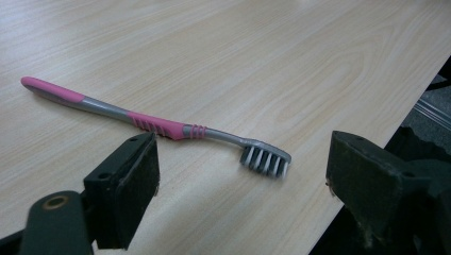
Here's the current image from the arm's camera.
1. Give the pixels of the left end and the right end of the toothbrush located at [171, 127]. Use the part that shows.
[18, 86] and [291, 159]
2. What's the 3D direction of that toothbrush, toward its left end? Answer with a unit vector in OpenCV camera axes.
[-0.97, -0.26, 0.01]
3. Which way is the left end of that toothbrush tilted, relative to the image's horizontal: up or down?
up
